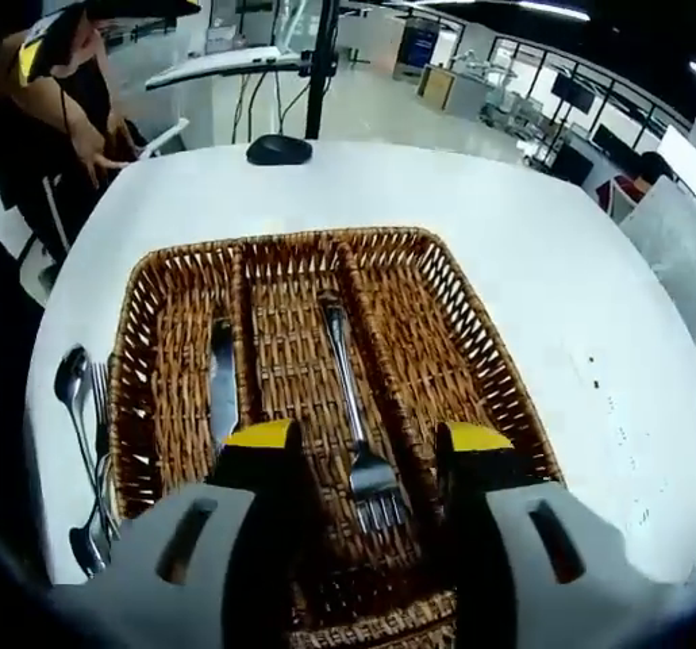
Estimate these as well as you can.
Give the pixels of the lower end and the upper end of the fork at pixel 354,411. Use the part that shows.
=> 385,529 and 327,290
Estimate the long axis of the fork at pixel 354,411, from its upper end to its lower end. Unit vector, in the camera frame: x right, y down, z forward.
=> (0.21, 0.84, -0.51)
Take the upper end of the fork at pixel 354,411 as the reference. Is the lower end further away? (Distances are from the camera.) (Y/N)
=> N
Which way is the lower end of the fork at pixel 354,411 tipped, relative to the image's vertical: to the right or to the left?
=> To the right
